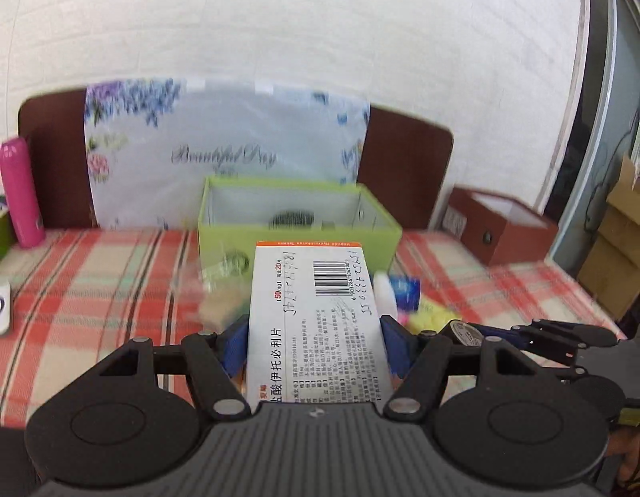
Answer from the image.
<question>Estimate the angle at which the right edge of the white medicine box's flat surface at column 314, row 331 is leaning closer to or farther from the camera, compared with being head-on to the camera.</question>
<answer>Farther by 4°</answer>
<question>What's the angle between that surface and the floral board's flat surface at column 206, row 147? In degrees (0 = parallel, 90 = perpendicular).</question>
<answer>82°</answer>
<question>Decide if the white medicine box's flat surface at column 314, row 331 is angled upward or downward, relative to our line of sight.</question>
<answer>Up</answer>
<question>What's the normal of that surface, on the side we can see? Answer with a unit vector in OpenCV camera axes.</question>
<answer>x=0.07, y=-0.75, z=-0.65</answer>
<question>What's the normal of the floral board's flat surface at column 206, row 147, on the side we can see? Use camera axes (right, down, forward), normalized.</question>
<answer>x=0.29, y=0.54, z=-0.79</answer>
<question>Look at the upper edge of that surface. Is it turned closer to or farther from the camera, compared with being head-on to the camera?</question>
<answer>Closer</answer>
